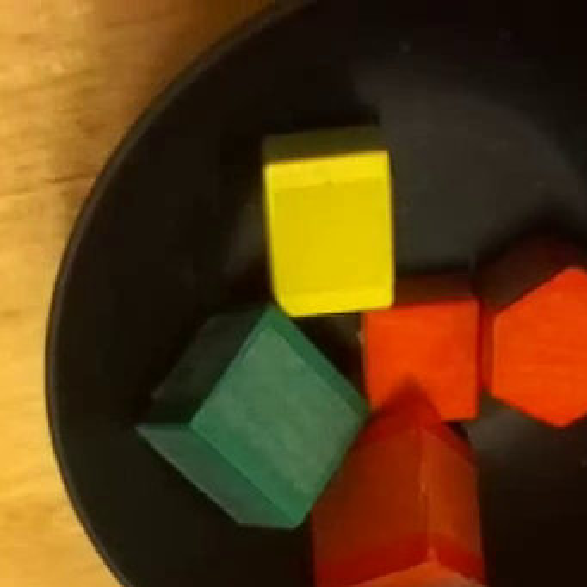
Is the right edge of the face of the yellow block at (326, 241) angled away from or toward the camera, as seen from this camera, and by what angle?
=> Away by 3°
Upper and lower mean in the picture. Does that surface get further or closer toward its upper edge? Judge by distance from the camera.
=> Closer
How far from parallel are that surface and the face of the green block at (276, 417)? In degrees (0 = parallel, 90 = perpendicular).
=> 38°
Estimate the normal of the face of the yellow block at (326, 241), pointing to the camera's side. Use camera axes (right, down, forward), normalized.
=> [0.02, 0.35, -0.94]
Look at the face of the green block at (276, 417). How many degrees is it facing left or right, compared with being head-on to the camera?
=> Right by 36°
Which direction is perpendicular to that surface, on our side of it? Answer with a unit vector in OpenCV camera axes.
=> [0.59, 0.06, -0.81]
